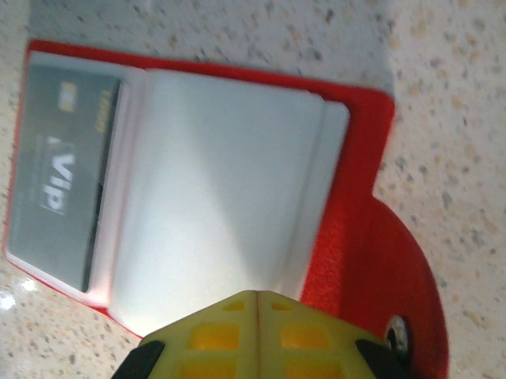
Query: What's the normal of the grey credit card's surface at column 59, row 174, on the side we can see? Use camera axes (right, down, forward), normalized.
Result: (-0.38, 0.03, -0.92)
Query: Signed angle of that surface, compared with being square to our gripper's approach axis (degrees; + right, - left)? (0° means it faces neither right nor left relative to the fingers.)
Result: -24
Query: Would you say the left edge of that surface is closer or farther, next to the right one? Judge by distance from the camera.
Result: Farther.
